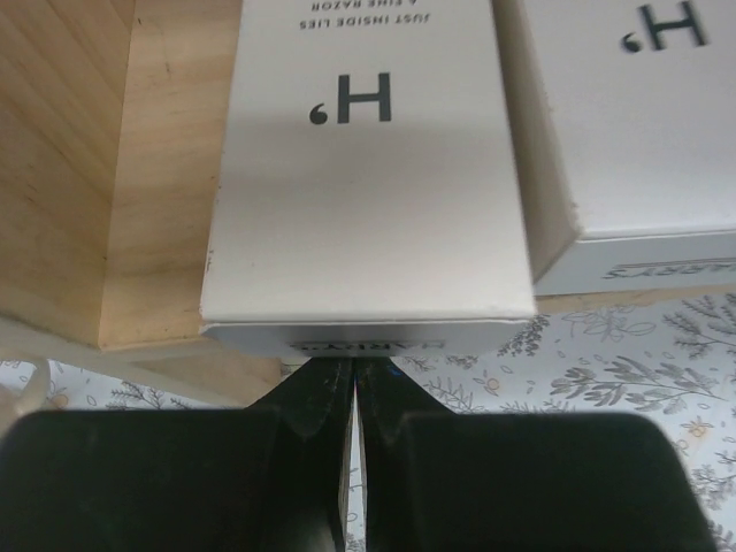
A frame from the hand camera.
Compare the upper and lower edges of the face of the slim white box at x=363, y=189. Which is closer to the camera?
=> the lower edge
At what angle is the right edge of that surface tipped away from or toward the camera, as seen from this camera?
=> 4° toward the camera
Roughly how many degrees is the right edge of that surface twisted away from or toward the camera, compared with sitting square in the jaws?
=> 4° toward the camera
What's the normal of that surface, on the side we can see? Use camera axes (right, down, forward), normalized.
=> x=-0.05, y=-0.32, z=-0.95
